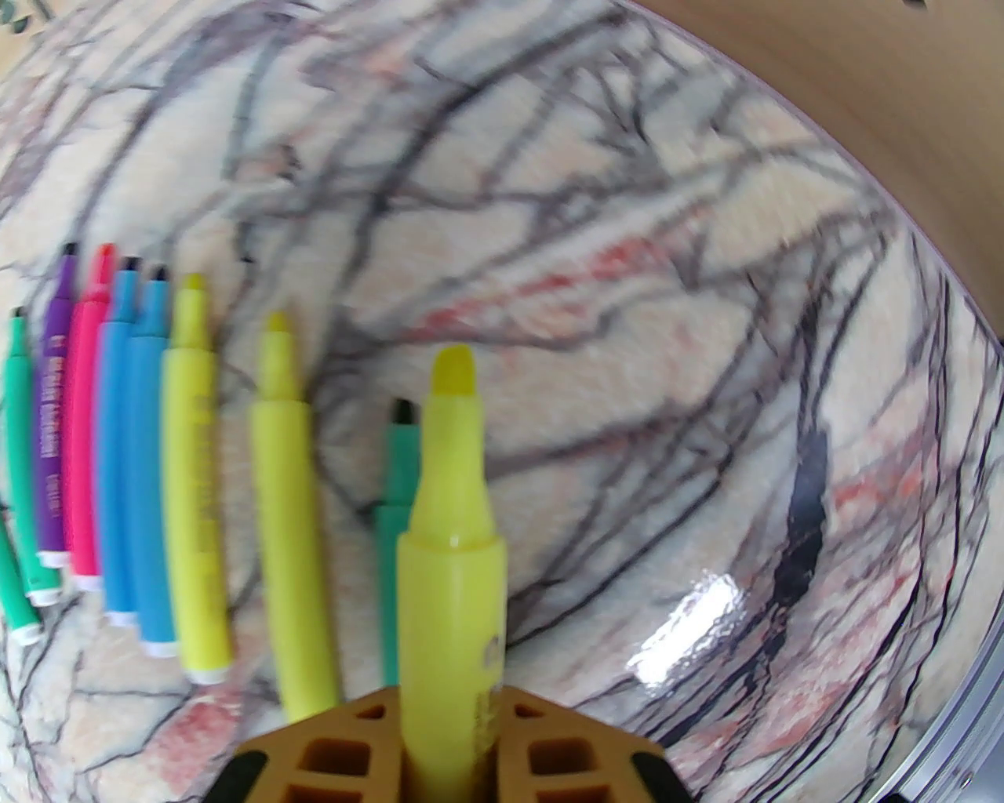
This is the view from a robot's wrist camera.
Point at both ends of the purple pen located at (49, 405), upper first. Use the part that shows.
(73, 243) and (53, 568)
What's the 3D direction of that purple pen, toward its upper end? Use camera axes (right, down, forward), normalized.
[-0.09, -0.98, 0.17]
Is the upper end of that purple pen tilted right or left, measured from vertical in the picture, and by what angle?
3 degrees right
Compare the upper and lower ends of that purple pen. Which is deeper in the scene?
Upper
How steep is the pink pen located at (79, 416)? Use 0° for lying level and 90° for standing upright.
1 degree
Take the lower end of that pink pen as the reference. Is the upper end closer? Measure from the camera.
No
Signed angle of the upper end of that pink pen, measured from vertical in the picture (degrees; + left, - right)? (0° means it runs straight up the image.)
-3
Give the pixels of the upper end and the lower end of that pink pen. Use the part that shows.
(101, 243) and (85, 590)
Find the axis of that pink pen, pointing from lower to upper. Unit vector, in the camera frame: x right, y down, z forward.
[-0.07, -0.98, 0.16]
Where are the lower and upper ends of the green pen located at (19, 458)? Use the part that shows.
(37, 607) and (24, 307)
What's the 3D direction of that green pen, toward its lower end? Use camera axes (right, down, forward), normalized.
[0.26, 0.94, -0.21]
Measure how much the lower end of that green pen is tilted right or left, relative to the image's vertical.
2 degrees right
